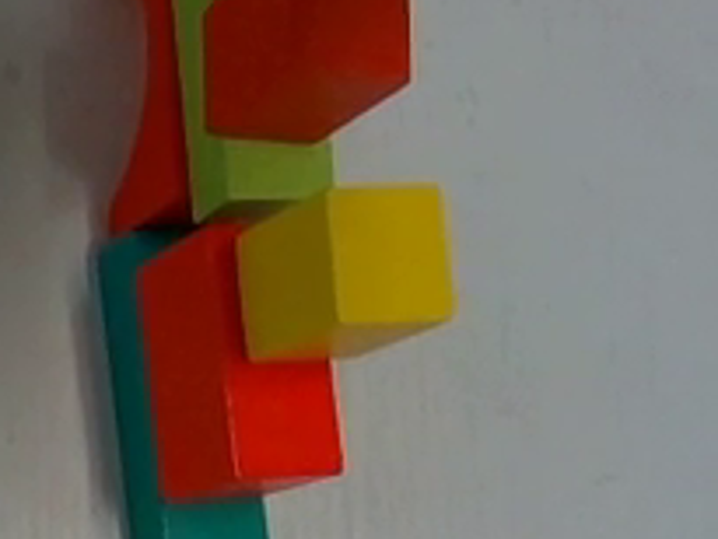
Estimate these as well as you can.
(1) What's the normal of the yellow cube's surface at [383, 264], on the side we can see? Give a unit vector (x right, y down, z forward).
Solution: [0.60, -0.31, -0.74]
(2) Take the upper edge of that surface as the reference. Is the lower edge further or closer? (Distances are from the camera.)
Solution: Closer.
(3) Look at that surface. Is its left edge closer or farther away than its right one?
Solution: Closer.
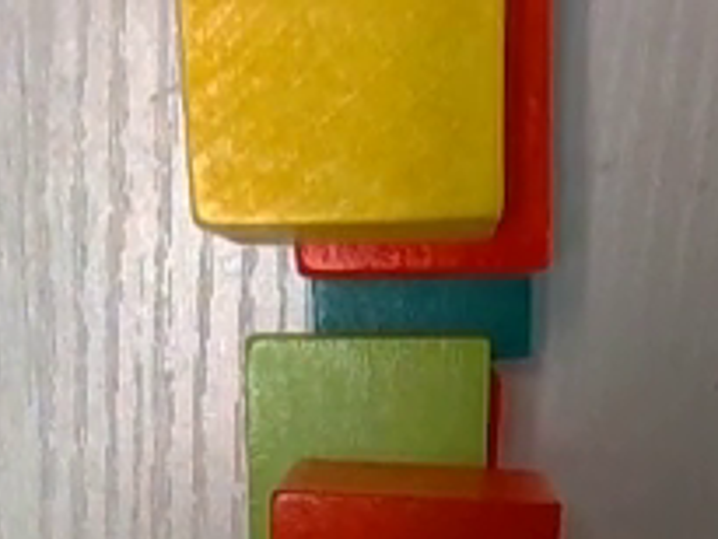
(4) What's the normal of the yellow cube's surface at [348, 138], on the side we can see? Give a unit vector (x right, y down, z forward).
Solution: [-0.03, 0.01, -1.00]
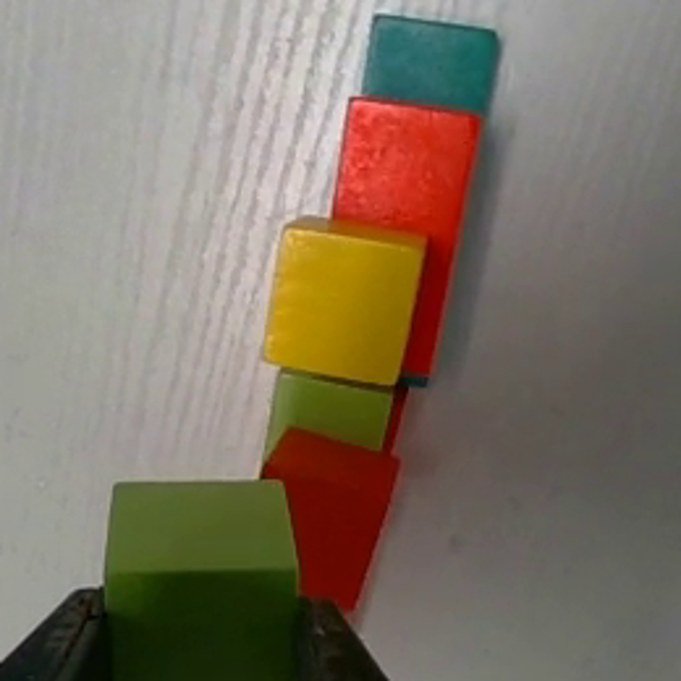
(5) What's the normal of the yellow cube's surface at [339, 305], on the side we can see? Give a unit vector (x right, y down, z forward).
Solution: [-0.10, 0.21, -0.97]
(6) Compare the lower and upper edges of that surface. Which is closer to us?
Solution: The upper edge.
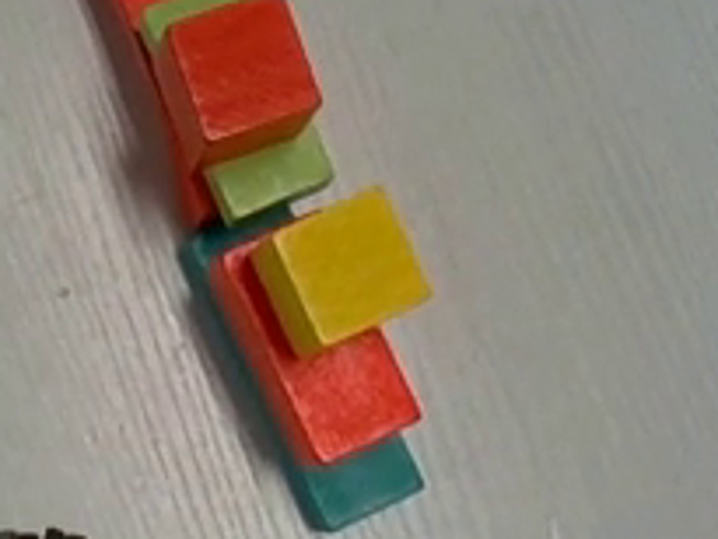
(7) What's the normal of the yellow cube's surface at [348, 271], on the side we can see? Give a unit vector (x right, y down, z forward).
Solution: [0.22, -0.15, -0.96]
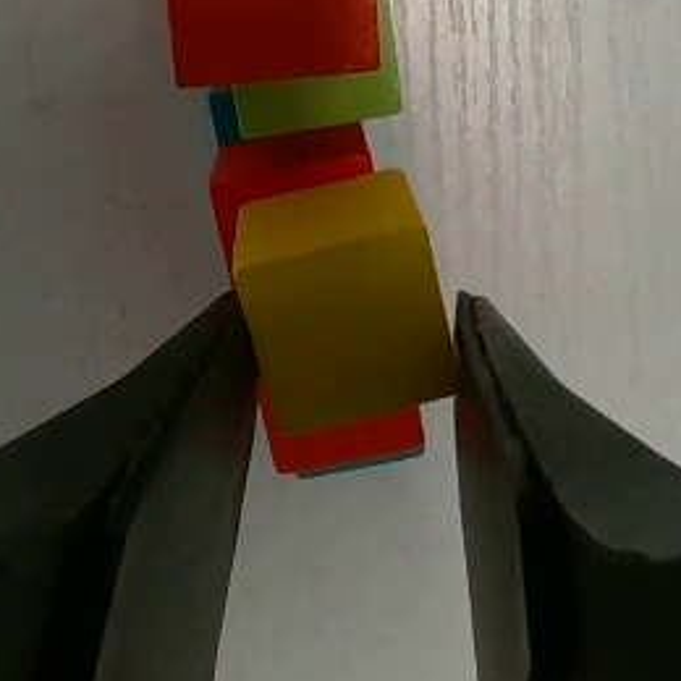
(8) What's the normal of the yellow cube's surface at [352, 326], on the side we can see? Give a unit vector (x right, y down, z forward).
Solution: [0.07, 0.41, -0.91]
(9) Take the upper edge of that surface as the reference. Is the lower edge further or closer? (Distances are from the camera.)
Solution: Further.
